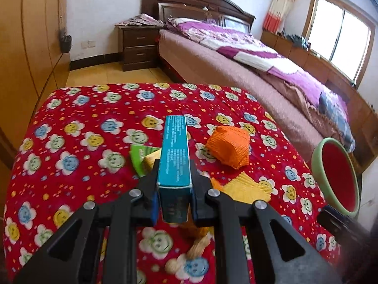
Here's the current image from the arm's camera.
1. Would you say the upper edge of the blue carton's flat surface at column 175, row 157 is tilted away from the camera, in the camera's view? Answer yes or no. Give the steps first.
Normal (right, down, forward): (0.05, -0.80, -0.60)
Result: yes
